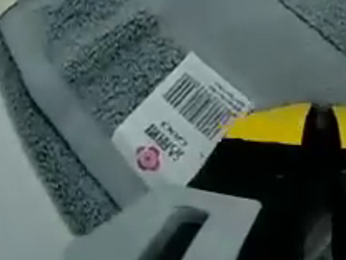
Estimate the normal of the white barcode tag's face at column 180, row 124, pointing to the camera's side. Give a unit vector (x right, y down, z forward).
[-0.20, -0.19, -0.96]
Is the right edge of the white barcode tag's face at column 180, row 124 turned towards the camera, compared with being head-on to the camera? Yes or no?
yes
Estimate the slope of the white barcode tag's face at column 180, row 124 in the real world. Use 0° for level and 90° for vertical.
2 degrees
